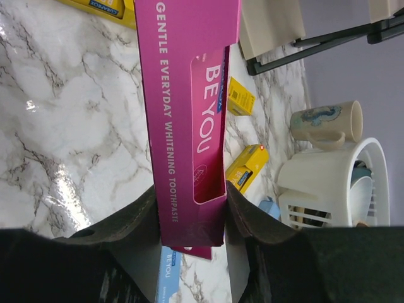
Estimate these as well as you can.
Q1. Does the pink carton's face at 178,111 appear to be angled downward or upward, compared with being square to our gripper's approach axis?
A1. Up

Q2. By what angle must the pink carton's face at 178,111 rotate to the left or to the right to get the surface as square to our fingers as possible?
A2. Turn it 4° left

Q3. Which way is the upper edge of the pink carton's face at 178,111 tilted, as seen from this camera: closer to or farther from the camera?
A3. Closer

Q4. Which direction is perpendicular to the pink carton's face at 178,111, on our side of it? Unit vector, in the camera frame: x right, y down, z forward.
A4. x=0.05, y=0.43, z=-0.90

